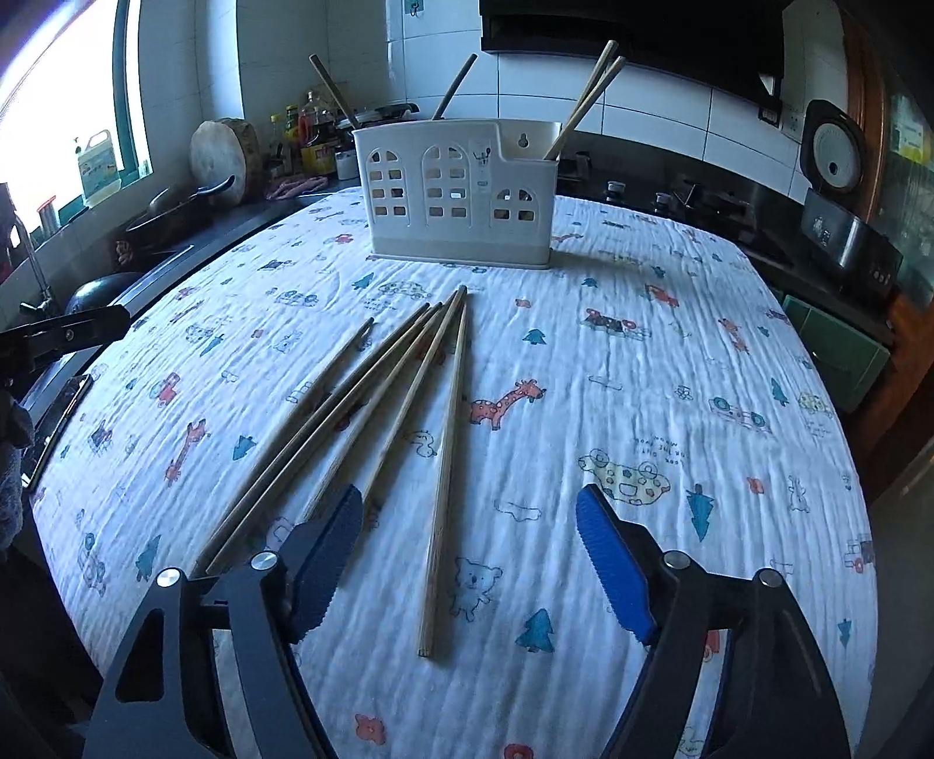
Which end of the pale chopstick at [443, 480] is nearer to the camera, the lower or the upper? The lower end.
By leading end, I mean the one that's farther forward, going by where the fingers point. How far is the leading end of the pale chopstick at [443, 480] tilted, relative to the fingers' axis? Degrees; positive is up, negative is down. 32
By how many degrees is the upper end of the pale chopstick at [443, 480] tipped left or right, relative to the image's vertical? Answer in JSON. {"direction": "right", "degrees": 7}
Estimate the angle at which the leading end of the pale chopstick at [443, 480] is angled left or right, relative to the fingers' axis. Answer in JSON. {"direction": "right", "degrees": 5}
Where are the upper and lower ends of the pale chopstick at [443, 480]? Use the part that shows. [466, 301] and [423, 657]
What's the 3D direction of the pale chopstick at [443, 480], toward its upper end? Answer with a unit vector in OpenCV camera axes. x=0.07, y=-0.69, z=0.72
